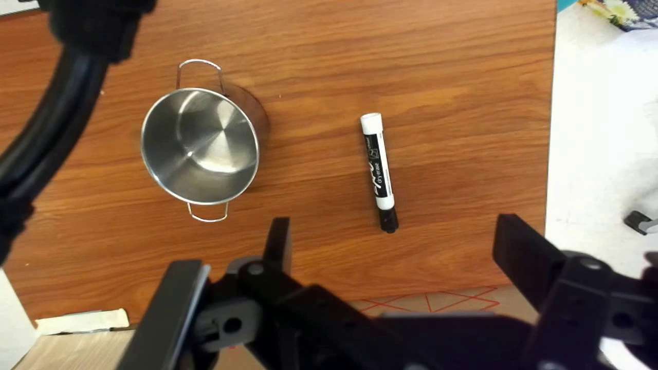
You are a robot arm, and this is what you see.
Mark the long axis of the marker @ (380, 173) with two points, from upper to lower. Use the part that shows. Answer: (369, 113) and (391, 233)
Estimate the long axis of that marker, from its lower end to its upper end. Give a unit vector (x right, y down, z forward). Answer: [-0.22, -0.90, -0.37]
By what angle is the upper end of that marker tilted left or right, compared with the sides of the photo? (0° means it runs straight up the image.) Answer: 11 degrees left
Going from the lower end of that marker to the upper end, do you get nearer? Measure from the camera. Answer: yes
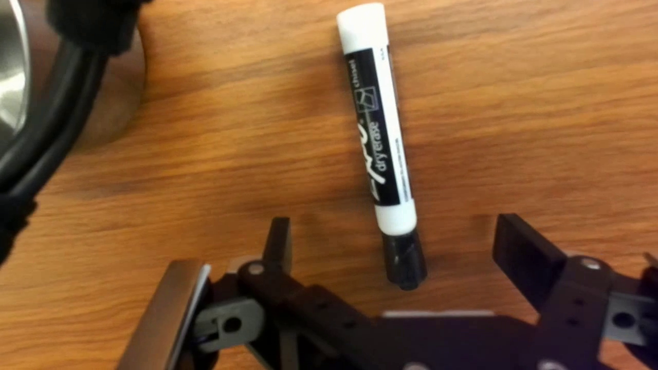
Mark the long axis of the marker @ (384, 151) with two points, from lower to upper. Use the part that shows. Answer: (409, 289) and (357, 6)
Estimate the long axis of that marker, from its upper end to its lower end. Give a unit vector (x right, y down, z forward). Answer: [0.22, 0.94, 0.26]
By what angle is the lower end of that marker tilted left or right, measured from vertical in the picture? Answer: 10 degrees right
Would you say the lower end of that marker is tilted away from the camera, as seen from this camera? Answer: yes
